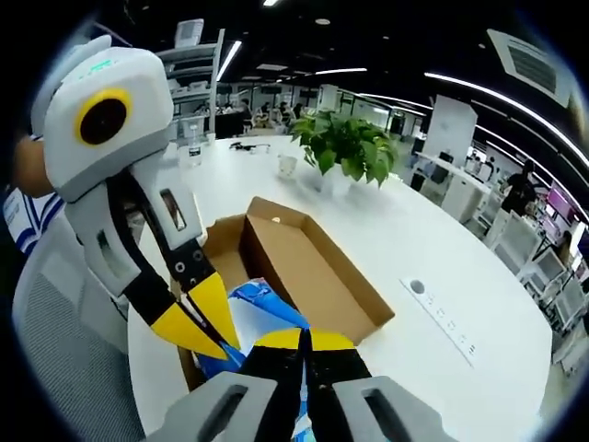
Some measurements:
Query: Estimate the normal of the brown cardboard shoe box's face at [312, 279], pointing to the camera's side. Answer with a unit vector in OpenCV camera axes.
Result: [0.54, -0.79, -0.29]
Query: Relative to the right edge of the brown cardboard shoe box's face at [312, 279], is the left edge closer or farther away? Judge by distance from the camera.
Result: closer
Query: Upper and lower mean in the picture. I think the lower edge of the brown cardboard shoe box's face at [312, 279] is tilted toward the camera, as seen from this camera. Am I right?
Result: yes
